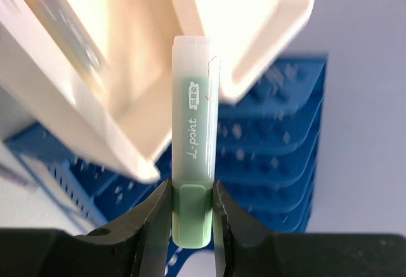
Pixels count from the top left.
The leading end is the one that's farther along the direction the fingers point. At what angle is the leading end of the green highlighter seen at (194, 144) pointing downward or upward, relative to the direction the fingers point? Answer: up by 53 deg
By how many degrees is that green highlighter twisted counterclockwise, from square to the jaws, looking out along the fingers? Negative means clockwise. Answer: -2
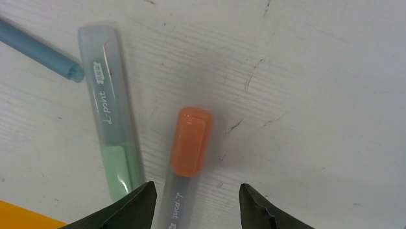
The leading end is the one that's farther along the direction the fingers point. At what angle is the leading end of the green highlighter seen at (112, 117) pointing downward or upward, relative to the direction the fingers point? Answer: up by 54 deg
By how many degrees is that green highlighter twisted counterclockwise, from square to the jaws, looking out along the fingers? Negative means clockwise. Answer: 7
